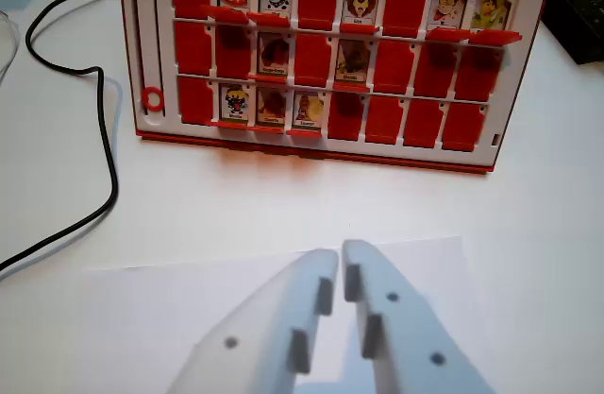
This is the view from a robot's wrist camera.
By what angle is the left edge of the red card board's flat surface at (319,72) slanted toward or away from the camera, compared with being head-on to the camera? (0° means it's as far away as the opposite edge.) 3 degrees away from the camera.
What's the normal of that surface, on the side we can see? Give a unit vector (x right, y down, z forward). [-0.11, 0.40, -0.91]
